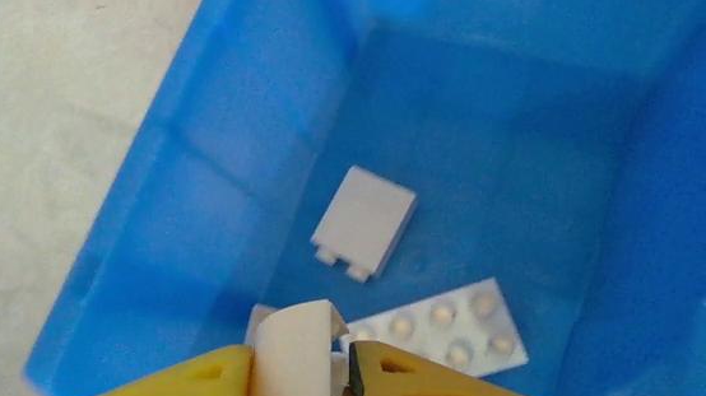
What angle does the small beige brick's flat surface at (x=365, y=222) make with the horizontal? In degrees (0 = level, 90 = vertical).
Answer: 0 degrees
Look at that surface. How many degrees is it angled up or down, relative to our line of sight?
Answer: up by 14 degrees
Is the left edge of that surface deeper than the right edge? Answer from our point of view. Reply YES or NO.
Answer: YES
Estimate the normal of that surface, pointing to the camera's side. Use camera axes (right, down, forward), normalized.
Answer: x=-0.20, y=-0.28, z=-0.94
